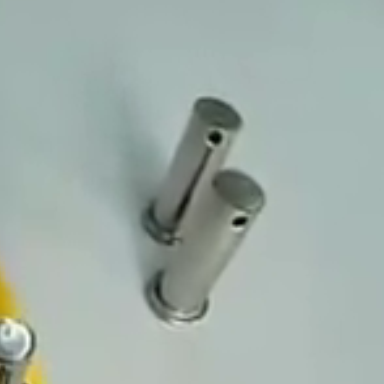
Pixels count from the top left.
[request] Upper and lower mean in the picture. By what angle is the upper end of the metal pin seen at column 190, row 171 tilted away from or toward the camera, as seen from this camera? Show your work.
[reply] Ends: upper column 225, row 103; lower column 152, row 237
Axis, lower to upper (right, down, forward): x=0.40, y=-0.66, z=-0.63
Result: 38 degrees toward.
